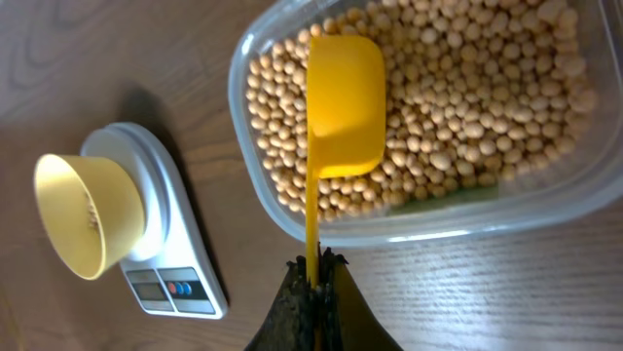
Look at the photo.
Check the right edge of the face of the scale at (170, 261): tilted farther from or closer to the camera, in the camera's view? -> closer
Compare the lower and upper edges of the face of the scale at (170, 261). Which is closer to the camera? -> upper
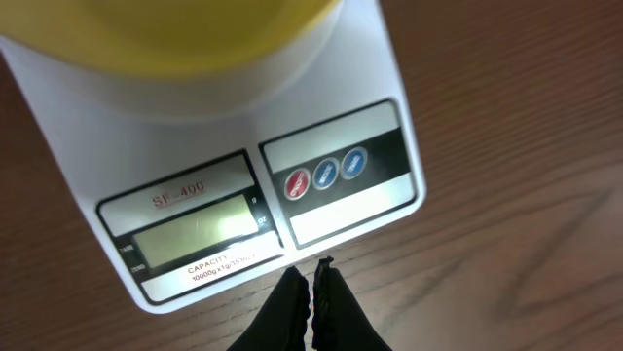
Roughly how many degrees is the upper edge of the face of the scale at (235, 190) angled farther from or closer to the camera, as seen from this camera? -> closer by 14 deg
